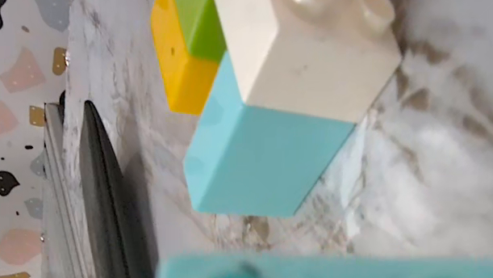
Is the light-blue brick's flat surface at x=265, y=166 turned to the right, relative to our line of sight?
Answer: Yes
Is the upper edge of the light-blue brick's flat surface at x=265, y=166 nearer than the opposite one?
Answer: Yes
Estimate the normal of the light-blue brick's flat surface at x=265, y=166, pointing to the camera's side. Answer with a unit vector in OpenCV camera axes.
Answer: (0.21, 0.77, -0.61)
